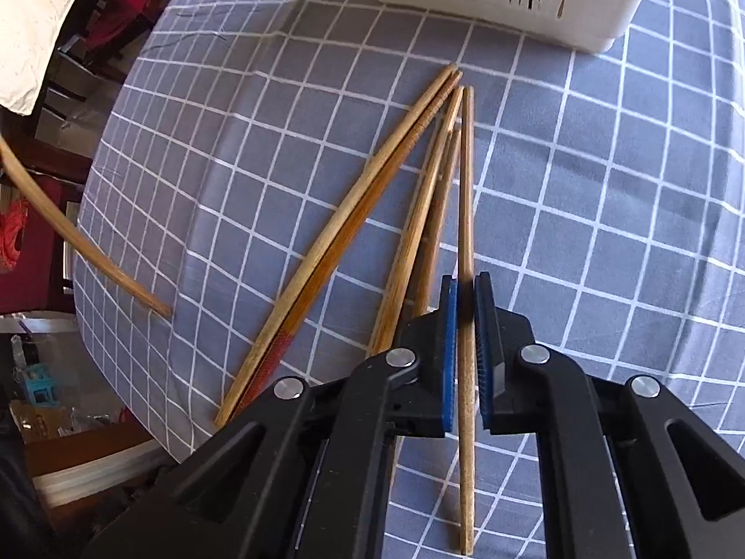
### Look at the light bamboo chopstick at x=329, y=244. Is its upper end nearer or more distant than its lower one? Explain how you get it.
Ends: upper x=459, y=68; lower x=221, y=428
Axis, lower to upper (right, down, forward): (0.56, -0.80, -0.23)
Result: Nearer

